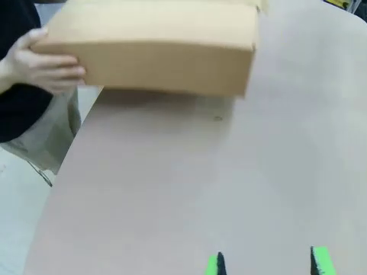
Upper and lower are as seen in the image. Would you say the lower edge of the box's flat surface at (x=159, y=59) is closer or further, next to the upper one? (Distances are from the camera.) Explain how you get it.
Normal (right, down, forward): (-0.15, 0.80, -0.58)
Result: Further.
